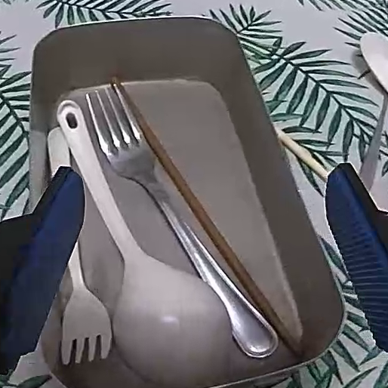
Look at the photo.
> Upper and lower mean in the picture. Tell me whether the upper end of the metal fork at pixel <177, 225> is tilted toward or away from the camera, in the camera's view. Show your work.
Ends: upper <90, 91>; lower <272, 352>
Axis, lower to upper (right, down, forward): x=-0.54, y=-0.75, z=0.38
Result: Away from the camera
